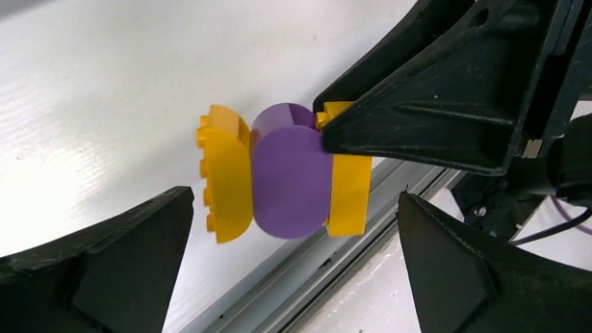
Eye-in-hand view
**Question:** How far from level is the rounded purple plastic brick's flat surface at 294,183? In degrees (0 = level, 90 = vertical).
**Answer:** 33 degrees

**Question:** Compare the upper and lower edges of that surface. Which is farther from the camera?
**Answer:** Lower

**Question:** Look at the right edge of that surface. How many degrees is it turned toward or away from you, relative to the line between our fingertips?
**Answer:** 8 degrees away

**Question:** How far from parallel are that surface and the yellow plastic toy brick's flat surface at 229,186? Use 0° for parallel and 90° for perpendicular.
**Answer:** 1 degree

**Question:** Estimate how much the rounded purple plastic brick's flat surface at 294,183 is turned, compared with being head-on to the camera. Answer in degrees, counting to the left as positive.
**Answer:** -6

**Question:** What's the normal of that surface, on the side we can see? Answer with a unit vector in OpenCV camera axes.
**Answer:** (0.10, 0.43, -0.90)

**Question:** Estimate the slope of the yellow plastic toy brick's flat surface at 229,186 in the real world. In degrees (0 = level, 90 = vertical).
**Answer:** 32 degrees

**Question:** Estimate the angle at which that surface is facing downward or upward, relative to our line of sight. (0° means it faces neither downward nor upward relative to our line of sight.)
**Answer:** 28 degrees down

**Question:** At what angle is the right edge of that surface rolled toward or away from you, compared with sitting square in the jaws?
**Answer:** 9 degrees away

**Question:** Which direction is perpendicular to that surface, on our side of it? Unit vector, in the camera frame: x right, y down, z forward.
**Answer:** (0.12, 0.42, -0.90)

